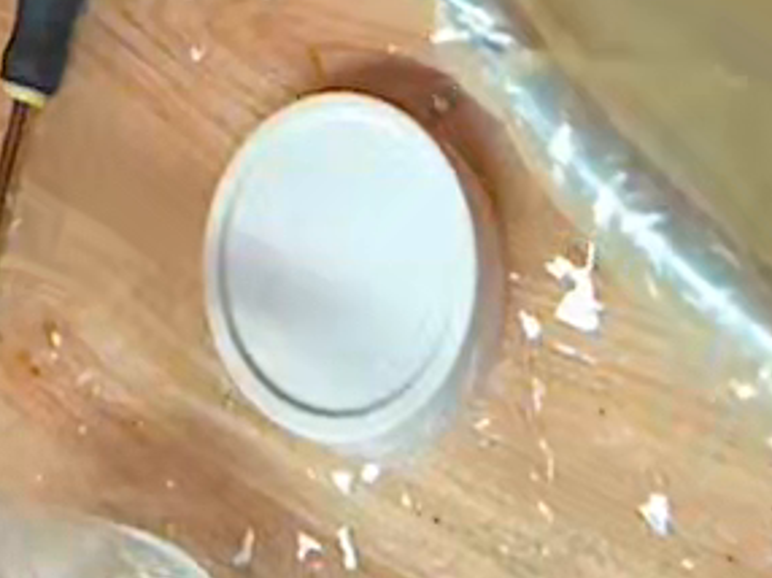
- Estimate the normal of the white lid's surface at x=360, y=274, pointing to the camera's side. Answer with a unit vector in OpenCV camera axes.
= [-0.42, -0.12, -0.90]
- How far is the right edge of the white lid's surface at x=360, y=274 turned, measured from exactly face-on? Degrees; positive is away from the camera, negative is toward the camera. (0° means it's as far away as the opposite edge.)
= -26
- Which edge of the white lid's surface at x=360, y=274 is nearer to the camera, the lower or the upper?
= The lower edge.
